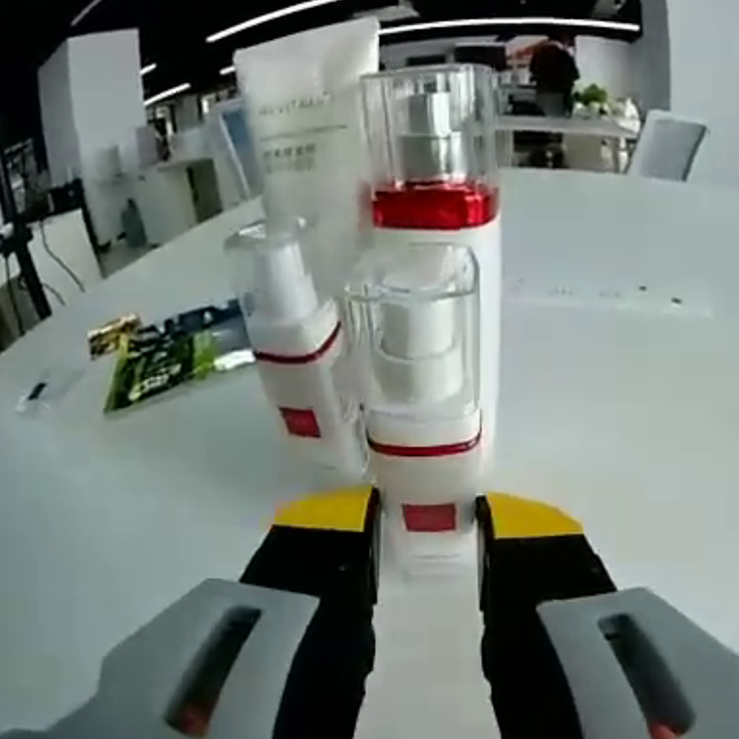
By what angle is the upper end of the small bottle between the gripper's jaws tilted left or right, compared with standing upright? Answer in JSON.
{"direction": "right", "degrees": 3}
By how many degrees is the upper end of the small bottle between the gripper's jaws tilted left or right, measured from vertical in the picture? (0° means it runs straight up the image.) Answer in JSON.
{"direction": "left", "degrees": 2}
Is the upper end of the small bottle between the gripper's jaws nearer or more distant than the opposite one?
nearer
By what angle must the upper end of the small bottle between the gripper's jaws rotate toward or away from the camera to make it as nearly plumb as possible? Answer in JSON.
{"turn": "toward", "degrees": 9}
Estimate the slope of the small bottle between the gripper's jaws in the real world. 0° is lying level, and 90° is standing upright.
80°
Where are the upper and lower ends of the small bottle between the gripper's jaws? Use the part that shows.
column 418, row 243 and column 429, row 569
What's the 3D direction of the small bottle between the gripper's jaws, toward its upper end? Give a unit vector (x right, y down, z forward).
[-0.08, -0.88, -0.47]
